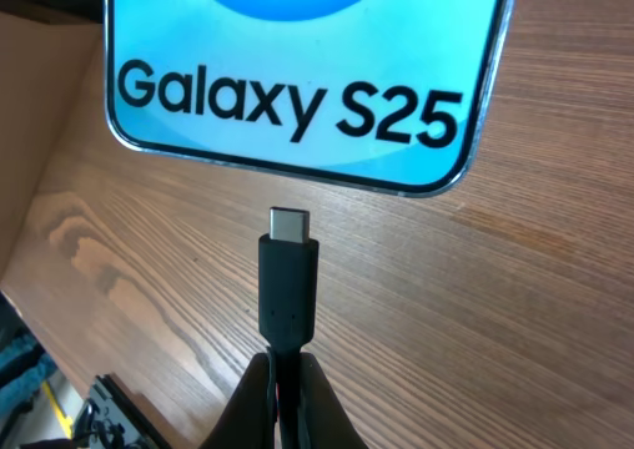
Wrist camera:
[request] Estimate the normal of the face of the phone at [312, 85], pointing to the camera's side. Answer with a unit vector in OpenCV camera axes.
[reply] [-0.21, 0.19, -0.96]
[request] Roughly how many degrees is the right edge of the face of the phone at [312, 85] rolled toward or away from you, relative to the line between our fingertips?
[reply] Toward me by 16 degrees.
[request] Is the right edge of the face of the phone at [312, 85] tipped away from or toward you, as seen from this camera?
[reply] Toward me.
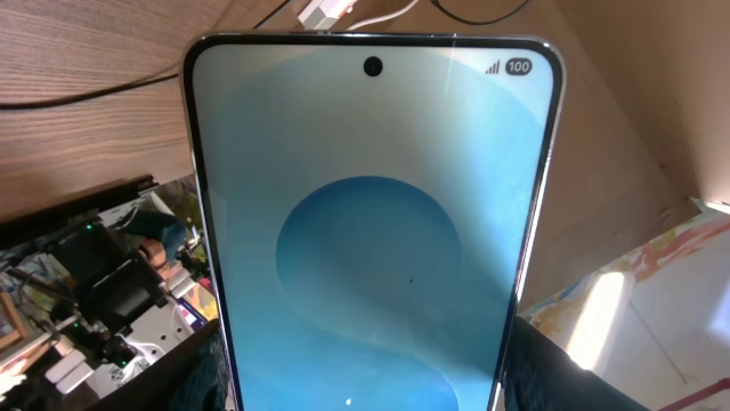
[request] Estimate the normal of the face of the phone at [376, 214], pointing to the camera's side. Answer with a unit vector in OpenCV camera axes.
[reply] [-0.01, 0.34, -0.94]
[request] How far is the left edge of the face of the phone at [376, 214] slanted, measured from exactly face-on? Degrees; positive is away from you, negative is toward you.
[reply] -1
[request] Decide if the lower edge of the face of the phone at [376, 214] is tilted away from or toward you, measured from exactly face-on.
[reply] Away from me.
